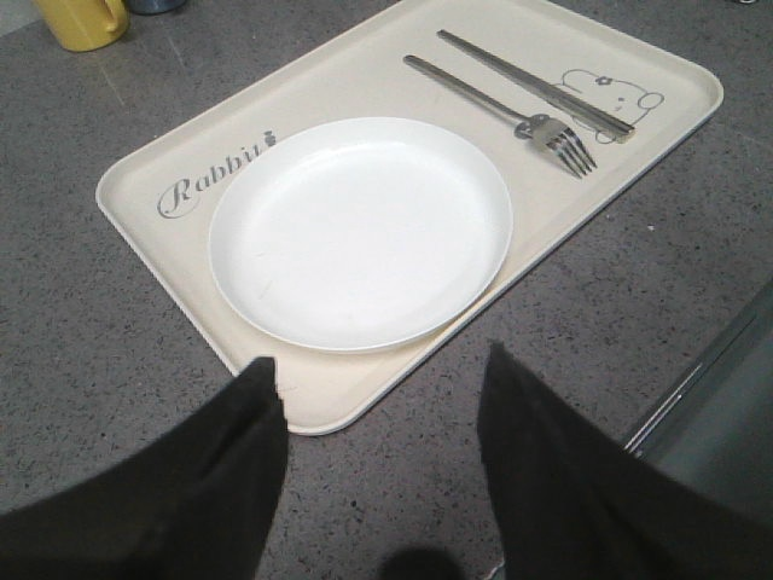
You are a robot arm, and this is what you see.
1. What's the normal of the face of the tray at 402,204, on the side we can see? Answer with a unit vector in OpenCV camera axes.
x=-0.11, y=-0.57, z=-0.81
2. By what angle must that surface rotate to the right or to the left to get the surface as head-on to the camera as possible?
Turn it 7° right
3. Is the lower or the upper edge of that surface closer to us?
Lower
